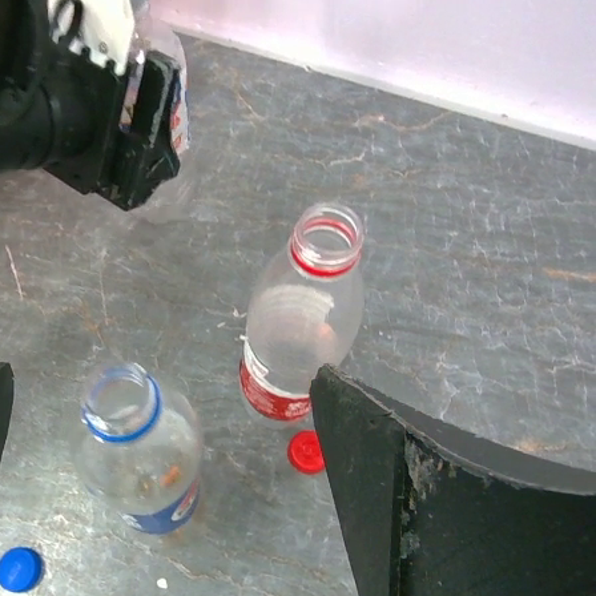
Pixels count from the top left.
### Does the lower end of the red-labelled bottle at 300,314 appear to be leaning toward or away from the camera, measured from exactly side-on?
Away.

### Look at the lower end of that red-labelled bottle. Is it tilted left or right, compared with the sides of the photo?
Left.

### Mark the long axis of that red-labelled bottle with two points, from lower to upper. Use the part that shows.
260,420 and 342,205

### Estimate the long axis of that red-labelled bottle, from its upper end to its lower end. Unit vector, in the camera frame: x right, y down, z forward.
[-0.22, 0.65, 0.73]

